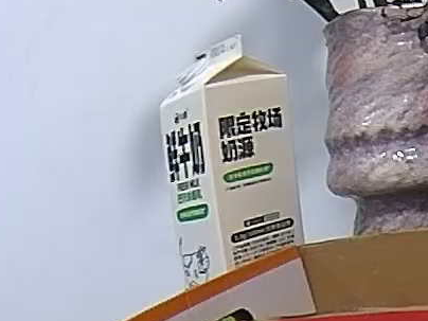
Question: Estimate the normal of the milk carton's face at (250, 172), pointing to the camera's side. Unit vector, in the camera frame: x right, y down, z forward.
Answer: [0.46, -0.11, -0.88]

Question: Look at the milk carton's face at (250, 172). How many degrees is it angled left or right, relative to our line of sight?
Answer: Right by 30°

